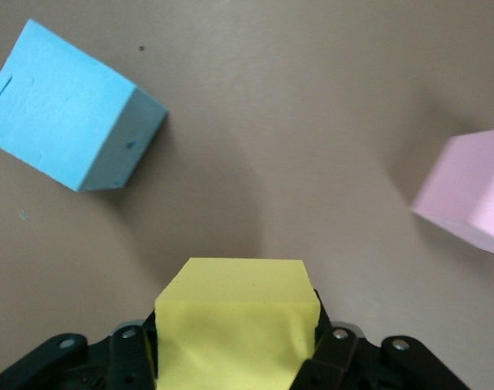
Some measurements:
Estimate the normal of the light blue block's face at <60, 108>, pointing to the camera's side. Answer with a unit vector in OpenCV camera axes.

[0.01, 0.07, -1.00]

